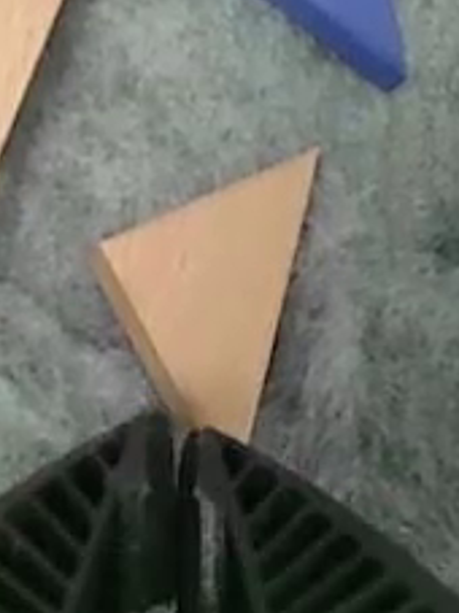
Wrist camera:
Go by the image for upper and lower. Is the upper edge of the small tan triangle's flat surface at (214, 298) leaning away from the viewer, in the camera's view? Yes.
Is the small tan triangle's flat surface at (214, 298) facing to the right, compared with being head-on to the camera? Yes.
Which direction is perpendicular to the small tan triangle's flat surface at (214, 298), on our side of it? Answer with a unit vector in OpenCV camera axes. x=0.33, y=-0.15, z=-0.93
